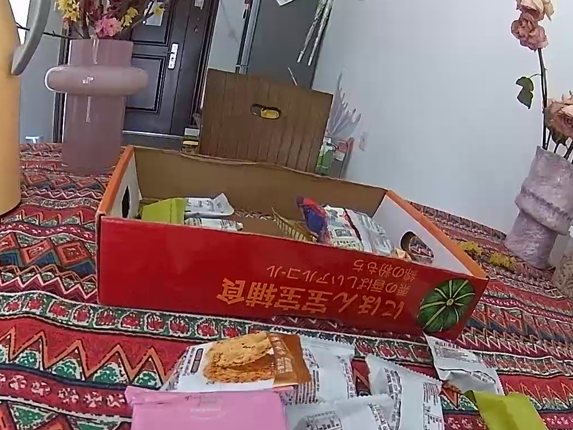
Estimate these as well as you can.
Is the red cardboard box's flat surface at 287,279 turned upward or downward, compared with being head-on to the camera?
Down.
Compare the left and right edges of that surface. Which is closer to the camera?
Left.
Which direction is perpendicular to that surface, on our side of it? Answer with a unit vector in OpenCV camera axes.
[0.22, 0.41, -0.89]
